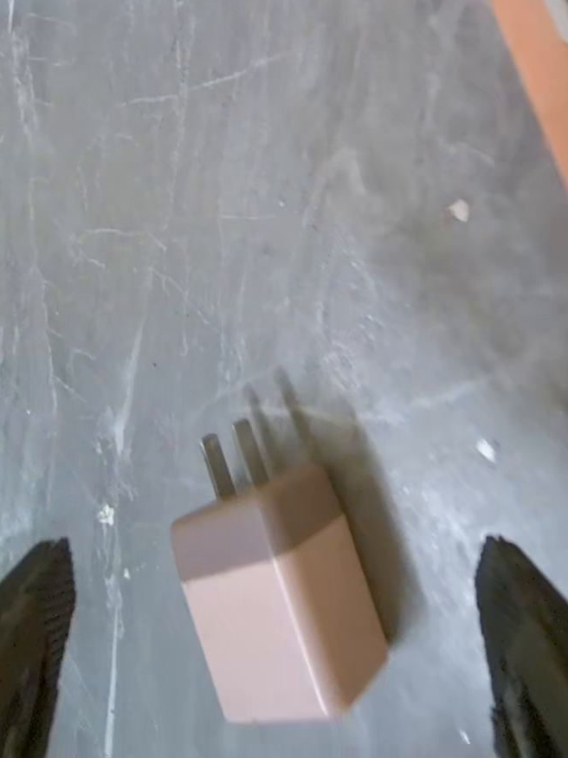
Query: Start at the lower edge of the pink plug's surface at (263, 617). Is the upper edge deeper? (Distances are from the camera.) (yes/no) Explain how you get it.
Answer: Normal (right, down, forward): (-0.55, 0.16, -0.82)
Result: No.
